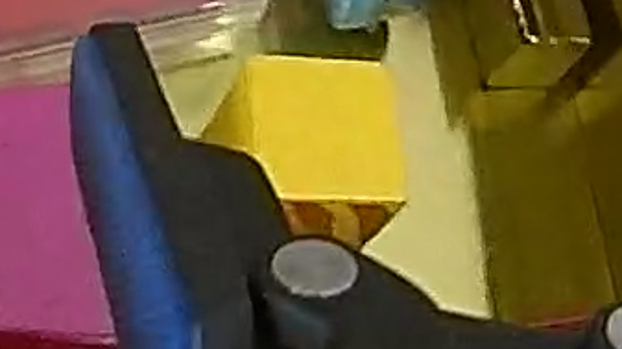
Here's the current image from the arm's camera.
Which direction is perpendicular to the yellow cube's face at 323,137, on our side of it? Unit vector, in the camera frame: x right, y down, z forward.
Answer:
(0.38, -0.38, -0.84)
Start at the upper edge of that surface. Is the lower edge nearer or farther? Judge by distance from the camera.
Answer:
Nearer
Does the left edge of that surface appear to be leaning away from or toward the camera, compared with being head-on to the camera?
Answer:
Toward
